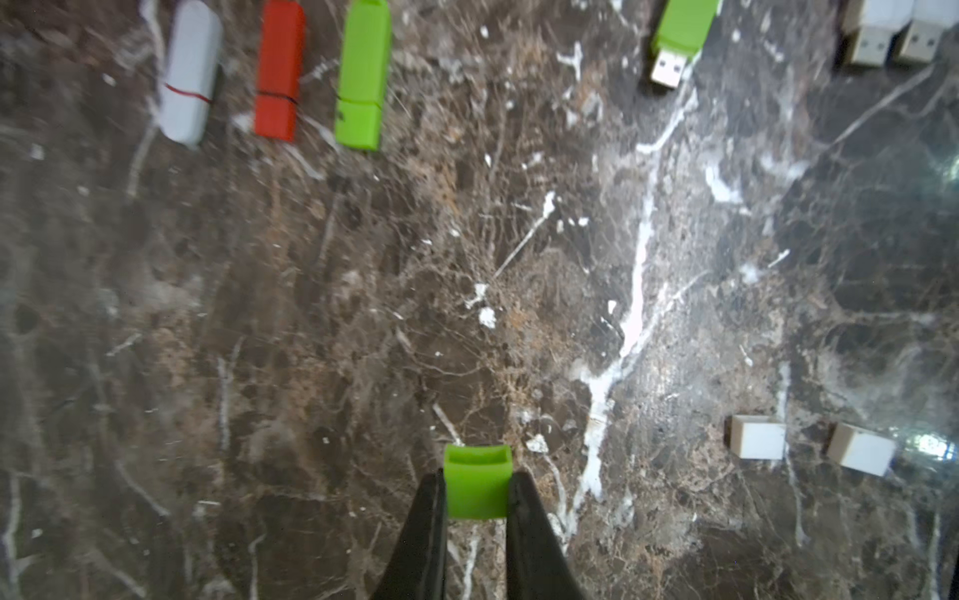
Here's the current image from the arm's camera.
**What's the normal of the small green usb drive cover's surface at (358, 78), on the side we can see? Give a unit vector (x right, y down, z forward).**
(-0.06, 0.13, -0.99)

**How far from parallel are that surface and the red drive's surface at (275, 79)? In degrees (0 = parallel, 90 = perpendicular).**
1°

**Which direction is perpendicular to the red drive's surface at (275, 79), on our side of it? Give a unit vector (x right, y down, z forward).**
(-0.05, 0.14, -0.99)

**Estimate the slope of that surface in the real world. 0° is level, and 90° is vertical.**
3°

